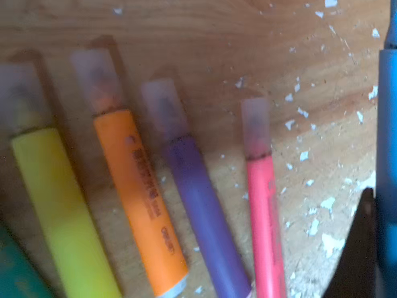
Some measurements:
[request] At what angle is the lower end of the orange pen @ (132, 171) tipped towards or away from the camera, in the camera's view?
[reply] towards by 3°
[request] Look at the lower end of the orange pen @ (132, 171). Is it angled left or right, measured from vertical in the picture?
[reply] right
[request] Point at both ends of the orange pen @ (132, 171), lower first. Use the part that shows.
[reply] (177, 295) and (87, 50)
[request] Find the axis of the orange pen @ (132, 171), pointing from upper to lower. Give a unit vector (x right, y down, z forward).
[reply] (0.39, 0.92, -0.02)
